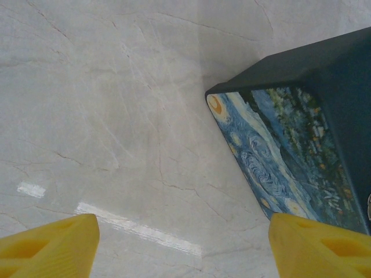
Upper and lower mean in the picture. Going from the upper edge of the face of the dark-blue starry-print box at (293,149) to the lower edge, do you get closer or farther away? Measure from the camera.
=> Farther away.
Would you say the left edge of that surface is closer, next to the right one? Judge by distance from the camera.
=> No.
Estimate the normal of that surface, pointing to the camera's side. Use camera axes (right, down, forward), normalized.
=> x=-0.81, y=0.54, z=-0.24
